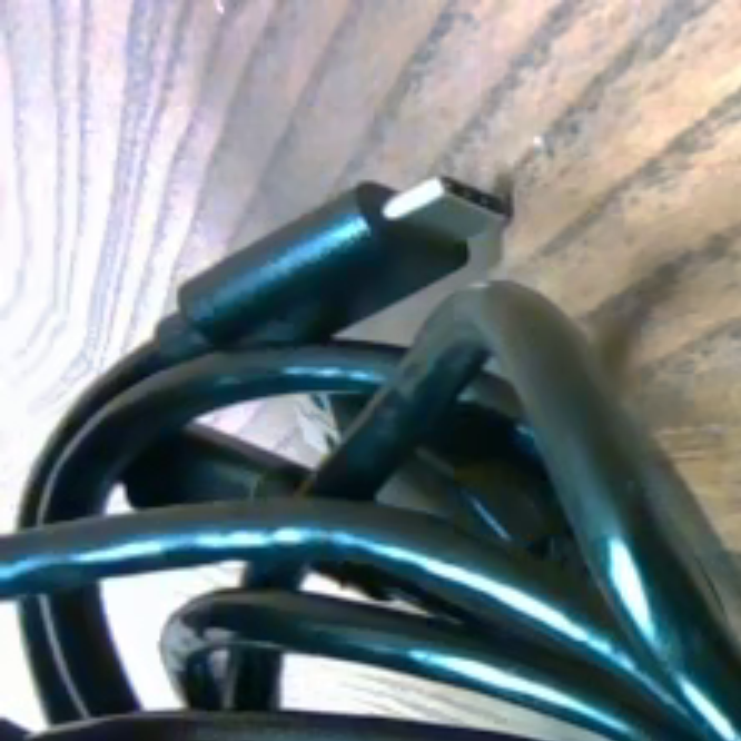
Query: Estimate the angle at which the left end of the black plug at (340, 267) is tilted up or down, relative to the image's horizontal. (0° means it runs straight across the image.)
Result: 27 degrees down
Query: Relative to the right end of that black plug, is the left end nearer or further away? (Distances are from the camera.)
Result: further away
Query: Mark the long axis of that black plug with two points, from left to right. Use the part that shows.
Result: (171, 353) and (493, 188)
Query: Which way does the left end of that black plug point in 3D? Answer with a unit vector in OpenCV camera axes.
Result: x=-0.73, y=0.45, z=0.51
